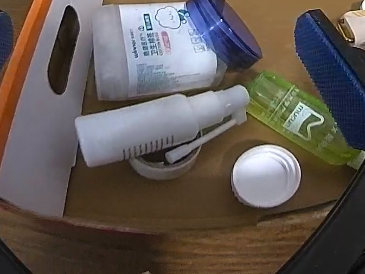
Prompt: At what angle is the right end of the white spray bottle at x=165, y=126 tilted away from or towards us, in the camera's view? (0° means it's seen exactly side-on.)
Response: away from us by 26 degrees

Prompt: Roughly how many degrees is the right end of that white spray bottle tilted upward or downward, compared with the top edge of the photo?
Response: upward by 14 degrees

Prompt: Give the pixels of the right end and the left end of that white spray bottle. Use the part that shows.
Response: x=250, y=99 and x=78, y=143

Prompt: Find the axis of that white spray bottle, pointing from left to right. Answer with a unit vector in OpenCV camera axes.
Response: x=0.85, y=-0.27, z=0.45

